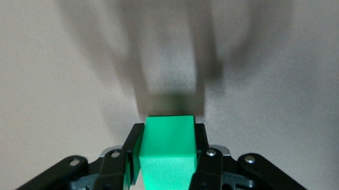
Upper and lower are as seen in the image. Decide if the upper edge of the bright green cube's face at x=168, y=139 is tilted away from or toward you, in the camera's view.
away from me
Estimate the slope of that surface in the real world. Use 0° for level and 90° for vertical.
90 deg
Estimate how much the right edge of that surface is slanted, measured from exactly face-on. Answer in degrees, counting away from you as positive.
-6
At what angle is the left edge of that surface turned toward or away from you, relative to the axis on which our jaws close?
away from me by 2 deg
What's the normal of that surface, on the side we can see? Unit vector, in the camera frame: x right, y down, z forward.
(-0.07, -0.82, -0.57)
